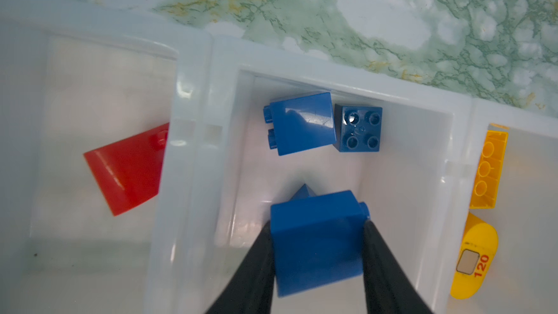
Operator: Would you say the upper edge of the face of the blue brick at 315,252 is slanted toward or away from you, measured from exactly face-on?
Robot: Toward me.
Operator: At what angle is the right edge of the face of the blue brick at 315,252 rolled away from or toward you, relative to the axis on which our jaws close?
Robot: 10 degrees away from me.
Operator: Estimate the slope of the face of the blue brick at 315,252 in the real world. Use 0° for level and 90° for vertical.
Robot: 4 degrees.
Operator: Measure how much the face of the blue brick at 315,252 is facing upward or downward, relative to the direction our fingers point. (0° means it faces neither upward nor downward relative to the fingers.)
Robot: 17 degrees upward.
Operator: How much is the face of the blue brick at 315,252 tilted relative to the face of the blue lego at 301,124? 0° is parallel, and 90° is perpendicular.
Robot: 4 degrees.
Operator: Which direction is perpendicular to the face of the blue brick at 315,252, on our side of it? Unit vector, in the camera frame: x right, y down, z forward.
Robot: (0.02, 0.36, -0.93)
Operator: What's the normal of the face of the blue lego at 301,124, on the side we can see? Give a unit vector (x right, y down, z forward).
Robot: (0.06, 0.29, -0.95)
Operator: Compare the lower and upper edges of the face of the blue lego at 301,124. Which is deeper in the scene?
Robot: The lower edge.
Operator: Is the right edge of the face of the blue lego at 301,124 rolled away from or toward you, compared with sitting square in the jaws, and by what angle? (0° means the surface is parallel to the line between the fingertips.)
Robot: 13 degrees away from me.
